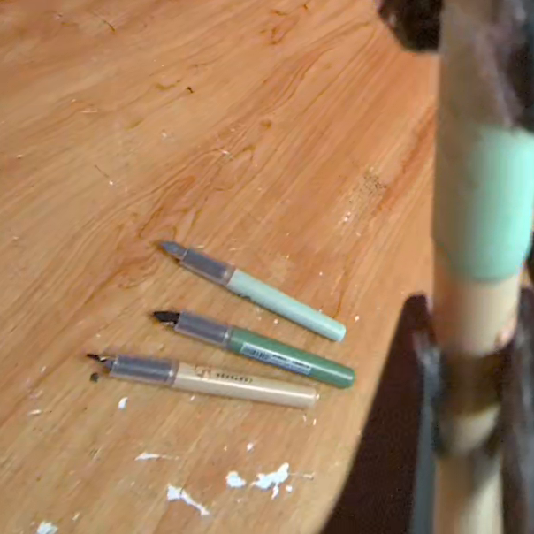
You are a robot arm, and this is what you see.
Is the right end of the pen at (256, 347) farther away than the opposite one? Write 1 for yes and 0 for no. 1
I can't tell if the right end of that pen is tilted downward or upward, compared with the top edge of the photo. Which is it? down
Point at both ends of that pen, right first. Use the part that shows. (354, 380) and (154, 312)
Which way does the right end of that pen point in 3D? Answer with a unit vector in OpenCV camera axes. [0.91, 0.36, 0.19]
